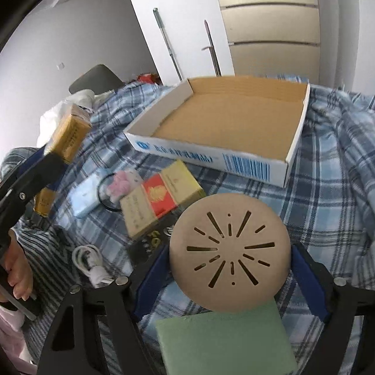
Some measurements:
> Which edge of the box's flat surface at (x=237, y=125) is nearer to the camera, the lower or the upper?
lower
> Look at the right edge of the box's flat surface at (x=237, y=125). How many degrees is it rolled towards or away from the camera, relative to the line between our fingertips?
10° towards
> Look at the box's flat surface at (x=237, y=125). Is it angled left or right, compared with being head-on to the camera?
left
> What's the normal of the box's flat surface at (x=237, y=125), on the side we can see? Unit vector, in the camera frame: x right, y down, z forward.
x=-0.35, y=-0.55, z=-0.76
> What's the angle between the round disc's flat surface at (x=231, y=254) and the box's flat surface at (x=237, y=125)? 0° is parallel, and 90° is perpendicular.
10°
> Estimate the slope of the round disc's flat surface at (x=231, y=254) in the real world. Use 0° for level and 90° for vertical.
11°
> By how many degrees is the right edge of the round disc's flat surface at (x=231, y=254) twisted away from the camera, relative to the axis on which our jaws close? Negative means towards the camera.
-1
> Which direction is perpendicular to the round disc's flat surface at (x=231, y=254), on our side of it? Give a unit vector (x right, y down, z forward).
x=-0.22, y=-0.47, z=-0.85
